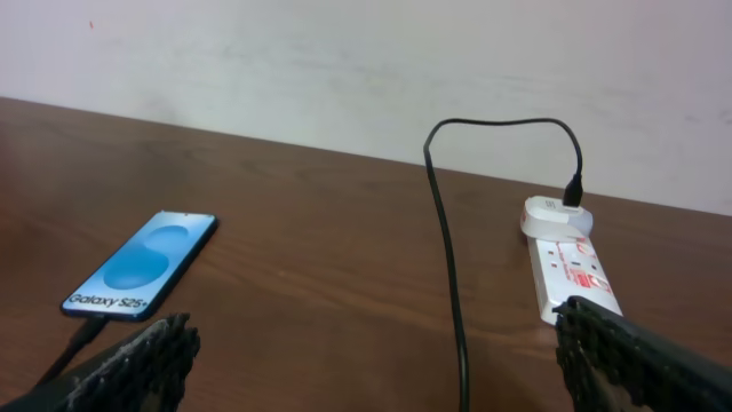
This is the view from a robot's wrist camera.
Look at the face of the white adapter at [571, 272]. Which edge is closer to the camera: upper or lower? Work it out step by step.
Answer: Normal (right, down, forward): (0.02, -0.87, -0.50)
Result: lower
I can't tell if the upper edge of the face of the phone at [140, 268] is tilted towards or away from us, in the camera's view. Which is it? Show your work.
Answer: Normal (right, down, forward): (0.04, -0.86, -0.51)
Result: away
